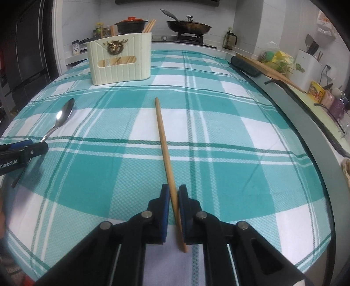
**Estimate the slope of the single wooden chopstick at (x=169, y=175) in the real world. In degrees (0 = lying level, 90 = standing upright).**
0 degrees

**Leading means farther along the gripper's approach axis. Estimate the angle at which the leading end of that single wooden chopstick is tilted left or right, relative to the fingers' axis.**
left by 12 degrees

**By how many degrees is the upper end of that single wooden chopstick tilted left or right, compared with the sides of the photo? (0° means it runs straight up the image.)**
left by 10 degrees

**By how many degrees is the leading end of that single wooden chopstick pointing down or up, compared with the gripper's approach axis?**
up by 37 degrees

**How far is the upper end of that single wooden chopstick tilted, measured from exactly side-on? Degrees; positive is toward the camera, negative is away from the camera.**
-41

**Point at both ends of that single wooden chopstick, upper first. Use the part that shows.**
(x=156, y=97) and (x=184, y=252)

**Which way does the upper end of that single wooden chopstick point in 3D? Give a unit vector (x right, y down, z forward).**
x=-0.18, y=-0.73, z=0.66

